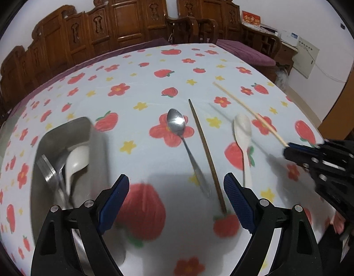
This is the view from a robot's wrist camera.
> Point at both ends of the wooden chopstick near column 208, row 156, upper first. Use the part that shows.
column 189, row 99 and column 225, row 215
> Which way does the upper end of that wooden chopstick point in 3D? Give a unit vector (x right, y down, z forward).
[-0.16, -0.80, 0.58]
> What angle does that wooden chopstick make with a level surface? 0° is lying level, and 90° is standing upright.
0 degrees
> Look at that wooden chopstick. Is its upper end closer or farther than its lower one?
farther
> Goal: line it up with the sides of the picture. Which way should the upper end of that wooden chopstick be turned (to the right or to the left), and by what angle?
turn it 17 degrees to the right
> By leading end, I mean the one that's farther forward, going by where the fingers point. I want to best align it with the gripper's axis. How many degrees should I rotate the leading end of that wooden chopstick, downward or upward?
turn it 39 degrees downward
